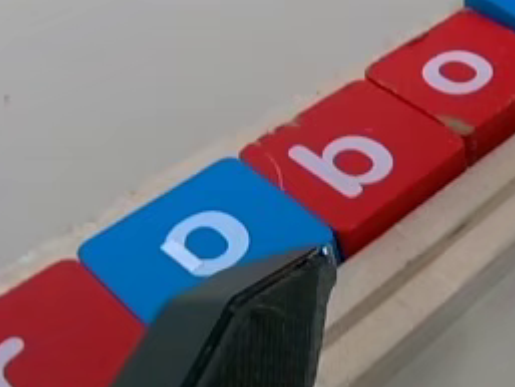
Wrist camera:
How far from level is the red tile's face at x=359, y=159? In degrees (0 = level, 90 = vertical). 0 degrees.
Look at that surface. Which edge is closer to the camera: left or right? Right.
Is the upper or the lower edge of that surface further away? Upper.
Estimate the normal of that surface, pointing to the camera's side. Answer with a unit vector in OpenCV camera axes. [-0.22, -0.69, -0.69]
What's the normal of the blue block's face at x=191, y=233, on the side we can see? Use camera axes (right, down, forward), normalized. [-0.23, -0.71, -0.67]
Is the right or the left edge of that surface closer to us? Right.
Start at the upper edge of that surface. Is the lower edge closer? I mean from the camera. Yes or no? Yes.
